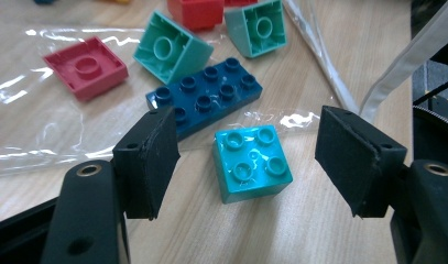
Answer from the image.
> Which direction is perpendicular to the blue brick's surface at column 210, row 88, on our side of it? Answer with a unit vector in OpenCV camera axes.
x=0.11, y=-0.51, z=-0.86
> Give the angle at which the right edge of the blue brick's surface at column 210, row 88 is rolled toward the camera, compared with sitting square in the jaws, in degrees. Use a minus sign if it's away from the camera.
-8
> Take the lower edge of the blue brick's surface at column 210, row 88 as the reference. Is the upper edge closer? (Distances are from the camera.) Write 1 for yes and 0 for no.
0
